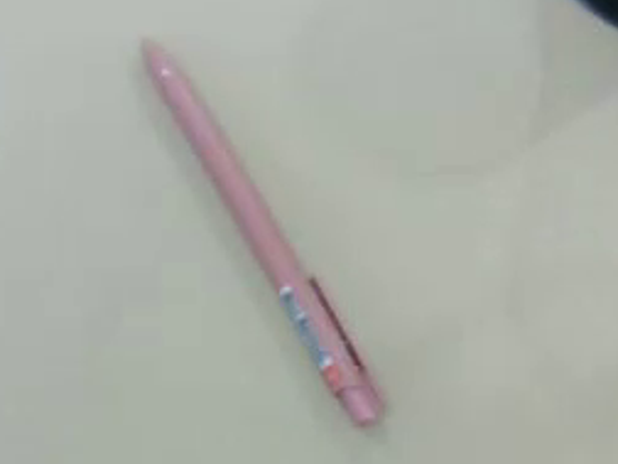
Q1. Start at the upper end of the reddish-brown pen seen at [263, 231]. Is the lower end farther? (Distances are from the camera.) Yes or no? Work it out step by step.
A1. Ends: lower [371, 426]; upper [145, 43]
Axis, upper to lower (right, down, forward): (0.48, 0.81, -0.33)
Result: No.

